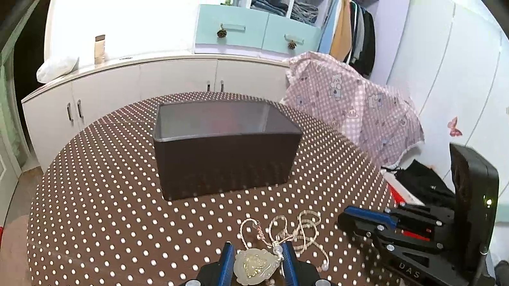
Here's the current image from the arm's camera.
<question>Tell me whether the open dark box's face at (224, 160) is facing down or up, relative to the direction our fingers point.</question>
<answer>Down.</answer>
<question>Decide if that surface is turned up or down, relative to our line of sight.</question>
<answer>Down.</answer>
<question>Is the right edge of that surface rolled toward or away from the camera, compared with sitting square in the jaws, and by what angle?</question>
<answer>22° away.</answer>
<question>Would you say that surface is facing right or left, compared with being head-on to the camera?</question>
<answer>Right.</answer>
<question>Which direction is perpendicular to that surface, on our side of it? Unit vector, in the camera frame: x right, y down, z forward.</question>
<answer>x=0.36, y=0.50, z=-0.79</answer>
